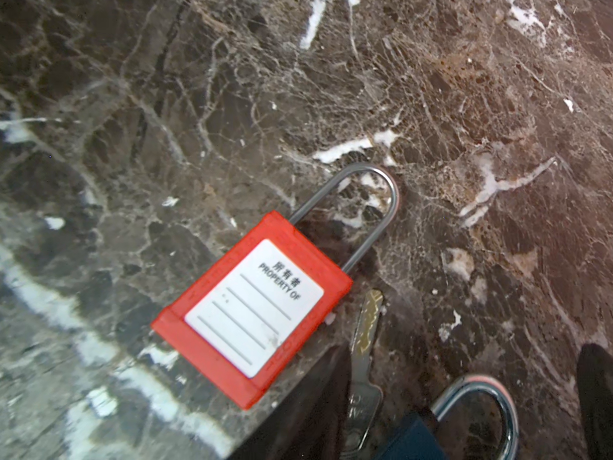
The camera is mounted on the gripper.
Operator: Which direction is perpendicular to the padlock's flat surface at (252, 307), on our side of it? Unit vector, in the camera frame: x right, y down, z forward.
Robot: [-0.04, -0.20, -0.98]
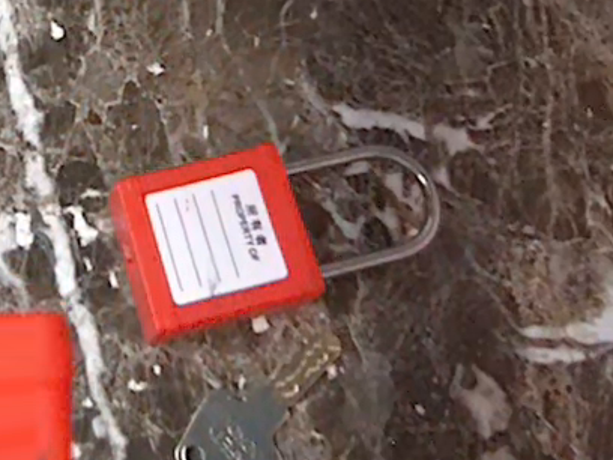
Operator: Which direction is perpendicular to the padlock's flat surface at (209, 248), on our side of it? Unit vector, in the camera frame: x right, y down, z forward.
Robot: [0.28, -0.23, -0.93]
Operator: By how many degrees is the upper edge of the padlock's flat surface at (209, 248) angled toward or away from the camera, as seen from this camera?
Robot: away by 12 degrees
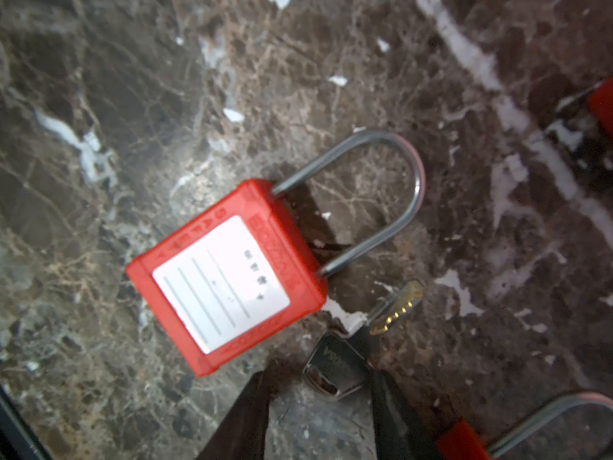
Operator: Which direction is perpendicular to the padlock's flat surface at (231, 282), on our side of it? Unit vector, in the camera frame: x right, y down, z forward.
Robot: [-0.11, 0.17, -0.98]
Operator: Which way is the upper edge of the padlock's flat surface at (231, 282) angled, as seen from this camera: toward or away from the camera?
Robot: toward
